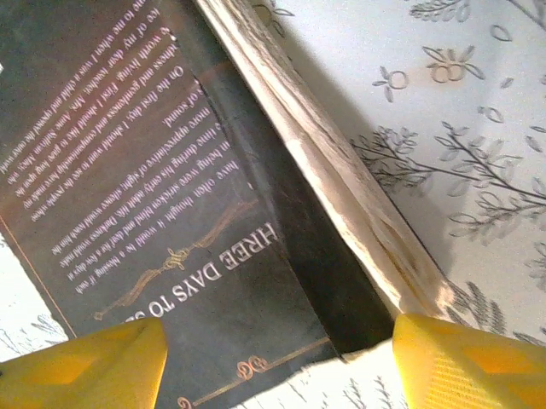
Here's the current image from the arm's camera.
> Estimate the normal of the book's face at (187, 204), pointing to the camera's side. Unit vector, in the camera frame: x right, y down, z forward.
[-0.28, 0.14, -0.95]
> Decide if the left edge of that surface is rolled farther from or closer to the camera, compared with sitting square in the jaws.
Farther
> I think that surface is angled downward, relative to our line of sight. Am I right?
Yes
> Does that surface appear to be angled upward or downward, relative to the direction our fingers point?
Up
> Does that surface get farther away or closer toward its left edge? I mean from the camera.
Farther away
